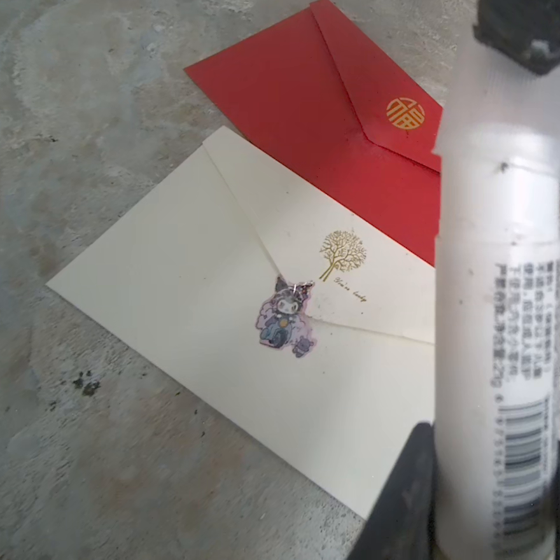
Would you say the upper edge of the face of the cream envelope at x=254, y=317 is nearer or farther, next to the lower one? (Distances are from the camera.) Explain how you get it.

Normal (right, down, forward): x=-0.20, y=-0.28, z=-0.94
Result: farther

